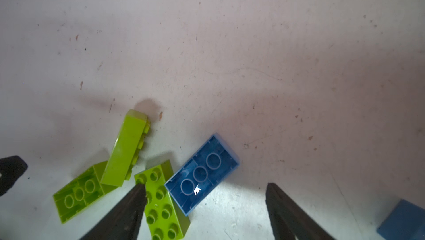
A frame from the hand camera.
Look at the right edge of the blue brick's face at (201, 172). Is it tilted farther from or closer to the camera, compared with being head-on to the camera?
Closer.
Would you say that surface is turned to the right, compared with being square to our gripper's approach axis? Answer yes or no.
No.
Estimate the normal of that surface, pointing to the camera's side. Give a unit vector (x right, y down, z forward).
[-0.21, -0.01, -0.98]
